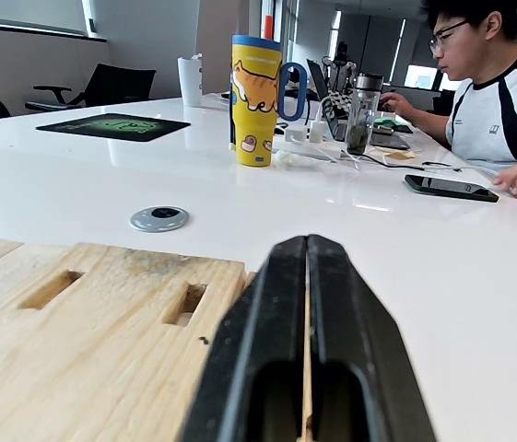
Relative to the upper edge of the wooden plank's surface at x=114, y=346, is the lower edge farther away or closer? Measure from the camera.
closer
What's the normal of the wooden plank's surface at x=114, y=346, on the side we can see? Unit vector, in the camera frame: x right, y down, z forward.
[0.05, -0.89, -0.46]
